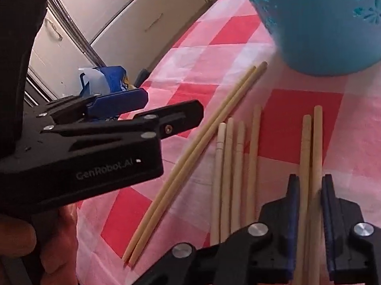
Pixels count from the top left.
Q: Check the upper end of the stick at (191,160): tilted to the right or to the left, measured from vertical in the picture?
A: to the right
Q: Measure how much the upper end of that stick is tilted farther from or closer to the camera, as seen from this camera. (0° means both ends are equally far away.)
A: 3° farther from the camera
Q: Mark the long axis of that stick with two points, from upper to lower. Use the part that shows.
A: (265,61) and (131,265)
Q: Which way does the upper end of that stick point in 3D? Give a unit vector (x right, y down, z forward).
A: [0.59, -0.80, 0.10]
